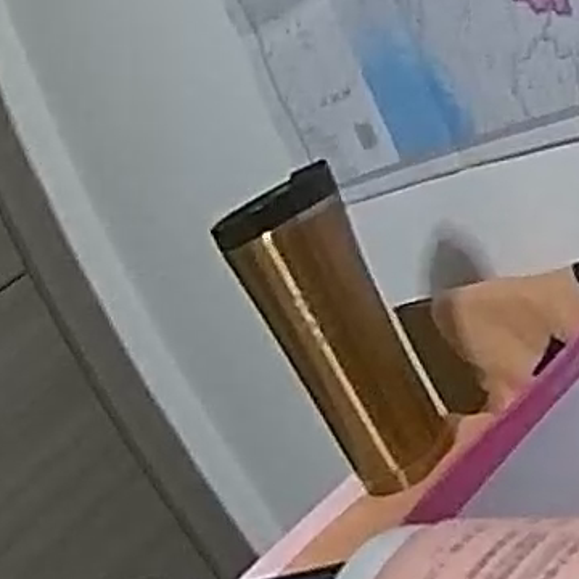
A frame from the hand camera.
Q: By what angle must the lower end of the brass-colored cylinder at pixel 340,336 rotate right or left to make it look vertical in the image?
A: turn it left by 28°
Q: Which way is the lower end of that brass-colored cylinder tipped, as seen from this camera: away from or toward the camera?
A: away
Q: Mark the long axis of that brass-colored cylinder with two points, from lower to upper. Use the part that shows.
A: 421,479 and 265,188
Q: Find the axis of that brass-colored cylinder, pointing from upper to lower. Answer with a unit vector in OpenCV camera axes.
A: (0.48, 0.85, 0.23)
